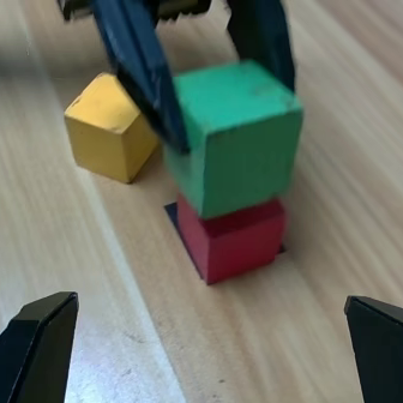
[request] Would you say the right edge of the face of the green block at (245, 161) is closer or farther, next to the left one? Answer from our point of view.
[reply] Farther
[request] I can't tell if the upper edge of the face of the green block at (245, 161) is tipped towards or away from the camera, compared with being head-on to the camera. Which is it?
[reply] Towards
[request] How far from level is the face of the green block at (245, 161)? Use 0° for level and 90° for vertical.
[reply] 85°
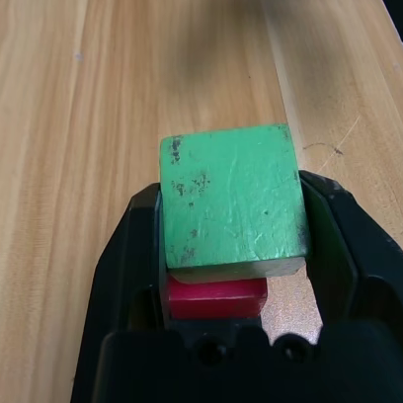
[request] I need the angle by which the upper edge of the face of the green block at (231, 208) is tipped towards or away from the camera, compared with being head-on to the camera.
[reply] Away by 19°
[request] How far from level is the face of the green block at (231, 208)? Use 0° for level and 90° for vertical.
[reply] 8°
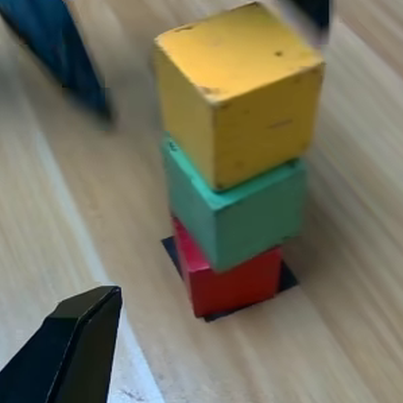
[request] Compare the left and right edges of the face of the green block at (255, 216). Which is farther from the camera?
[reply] Right
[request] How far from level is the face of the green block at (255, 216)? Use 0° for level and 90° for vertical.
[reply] 87°
